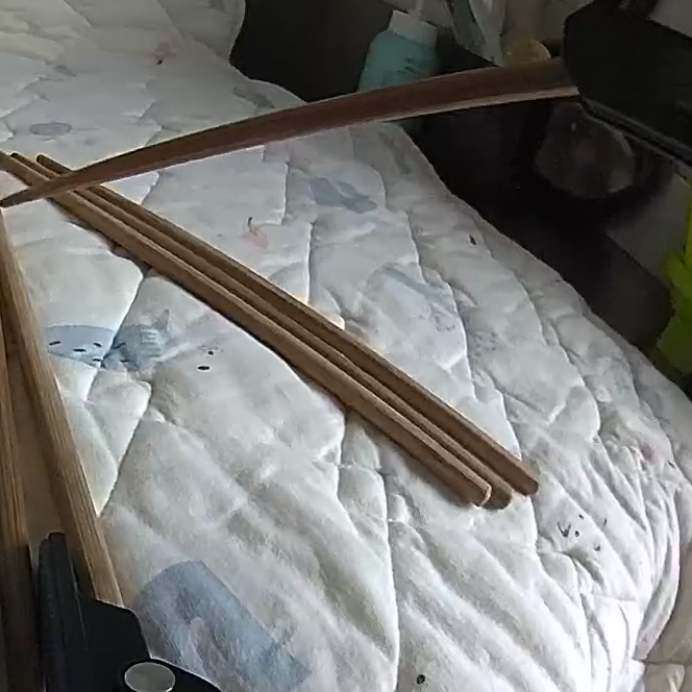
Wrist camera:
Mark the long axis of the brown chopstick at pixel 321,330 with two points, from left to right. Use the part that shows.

88,186 and 534,495

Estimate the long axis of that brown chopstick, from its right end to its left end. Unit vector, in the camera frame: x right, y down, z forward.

[-0.82, -0.55, 0.14]

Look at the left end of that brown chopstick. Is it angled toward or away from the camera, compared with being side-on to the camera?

away

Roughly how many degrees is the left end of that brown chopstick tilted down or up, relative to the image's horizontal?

up by 35°

